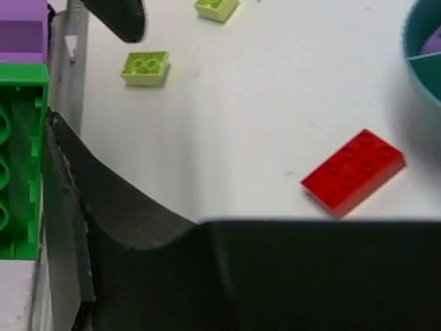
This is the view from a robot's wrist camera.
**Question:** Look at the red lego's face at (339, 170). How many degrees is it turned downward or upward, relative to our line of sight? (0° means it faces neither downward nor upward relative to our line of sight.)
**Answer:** up by 26 degrees

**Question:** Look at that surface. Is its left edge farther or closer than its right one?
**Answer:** farther

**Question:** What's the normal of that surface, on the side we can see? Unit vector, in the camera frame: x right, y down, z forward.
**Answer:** x=-0.31, y=-0.44, z=-0.84

